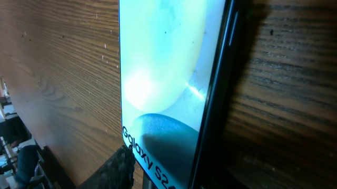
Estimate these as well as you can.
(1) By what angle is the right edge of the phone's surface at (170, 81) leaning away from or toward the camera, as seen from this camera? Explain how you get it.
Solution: Normal (right, down, forward): (-0.69, 0.17, -0.71)
Result: Toward the camera by 43 deg
